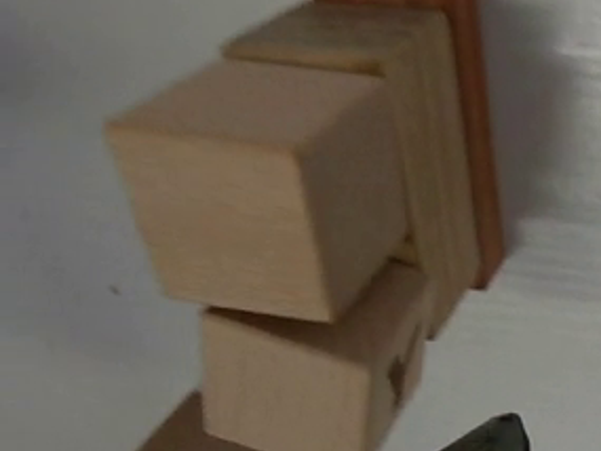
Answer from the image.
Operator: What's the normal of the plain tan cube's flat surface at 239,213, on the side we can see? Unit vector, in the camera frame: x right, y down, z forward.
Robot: [-0.48, 0.48, -0.73]
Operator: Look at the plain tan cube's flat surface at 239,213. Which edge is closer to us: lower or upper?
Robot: Upper.
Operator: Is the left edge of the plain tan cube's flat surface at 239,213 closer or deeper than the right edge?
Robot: Deeper.
